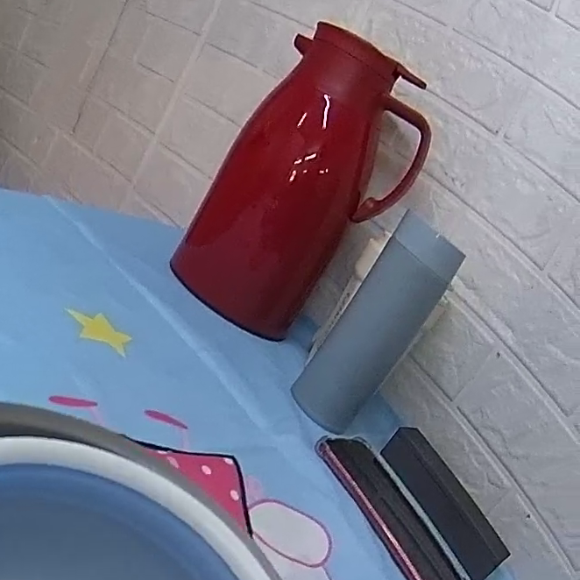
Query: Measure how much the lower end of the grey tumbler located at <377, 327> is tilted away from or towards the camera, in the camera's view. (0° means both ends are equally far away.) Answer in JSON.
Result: {"direction": "away", "degrees": 10}
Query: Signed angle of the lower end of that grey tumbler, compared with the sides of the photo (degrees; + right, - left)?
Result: -34
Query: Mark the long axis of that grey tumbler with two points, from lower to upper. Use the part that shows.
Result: <311, 419> and <437, 231>
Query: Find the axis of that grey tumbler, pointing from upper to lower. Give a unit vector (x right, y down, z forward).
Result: [-0.55, 0.81, 0.21]
